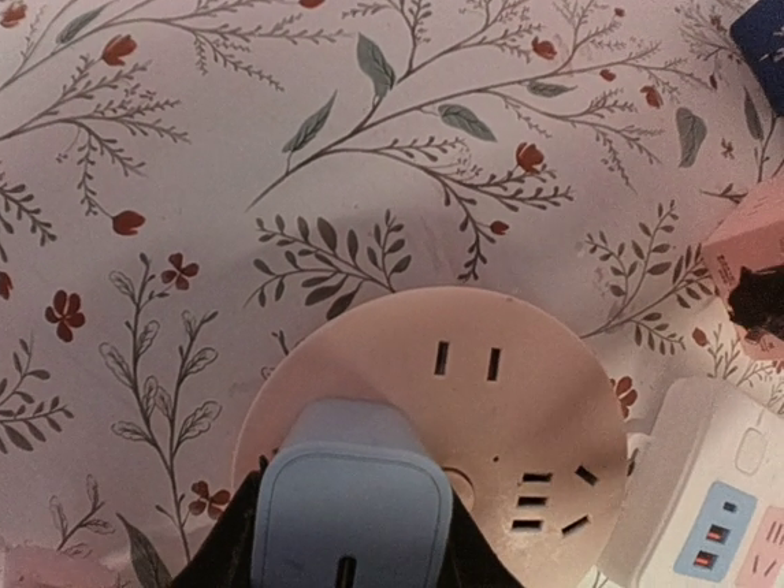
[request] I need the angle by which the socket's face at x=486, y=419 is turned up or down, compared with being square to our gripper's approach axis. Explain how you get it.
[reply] Normal (right, down, forward): x=0.09, y=-0.08, z=-0.99
Fingers: x=-0.09, y=-0.51, z=0.86
Result: 35 degrees up.
